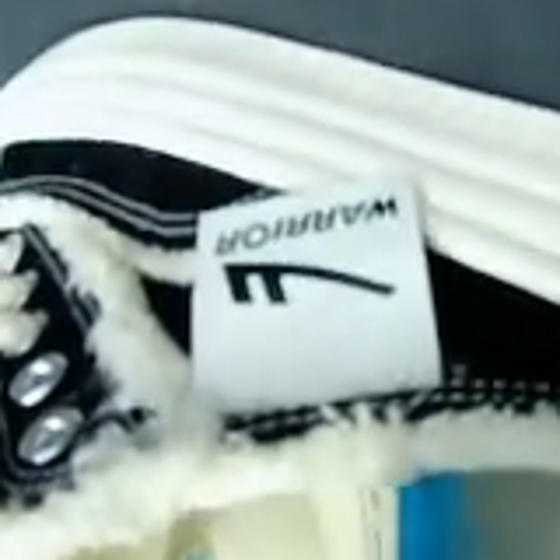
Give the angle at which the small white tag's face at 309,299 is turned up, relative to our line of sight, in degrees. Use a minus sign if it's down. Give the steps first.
Normal (right, down, forward): x=-0.35, y=-0.42, z=-0.84
Result: 25

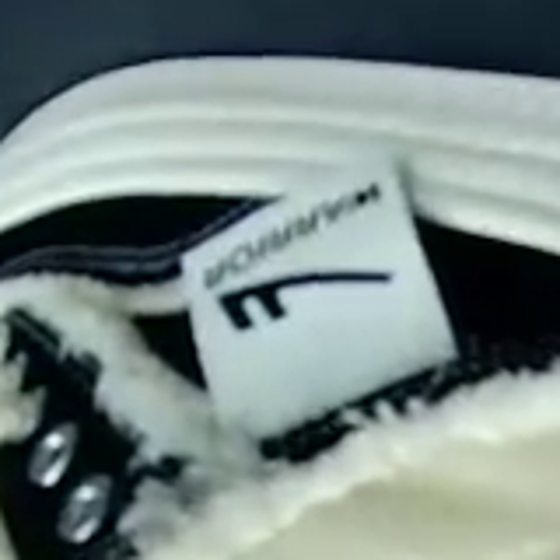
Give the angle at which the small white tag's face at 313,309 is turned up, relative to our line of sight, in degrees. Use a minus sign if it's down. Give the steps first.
Normal (right, down, forward): x=-0.44, y=-0.37, z=-0.82
Result: 21

